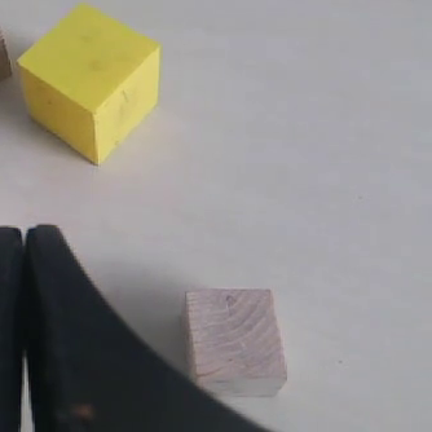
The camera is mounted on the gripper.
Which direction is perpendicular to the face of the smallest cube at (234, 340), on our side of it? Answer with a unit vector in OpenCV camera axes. (0.09, -0.42, -0.90)
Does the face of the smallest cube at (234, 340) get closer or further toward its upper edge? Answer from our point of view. further
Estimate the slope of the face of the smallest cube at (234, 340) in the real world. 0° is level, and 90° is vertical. 1 degree
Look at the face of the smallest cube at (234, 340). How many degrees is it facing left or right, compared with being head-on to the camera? 7 degrees right
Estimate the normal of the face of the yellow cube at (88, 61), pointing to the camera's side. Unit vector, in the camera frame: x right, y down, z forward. (0.09, -0.42, -0.90)
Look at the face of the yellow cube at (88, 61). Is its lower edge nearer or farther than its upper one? nearer
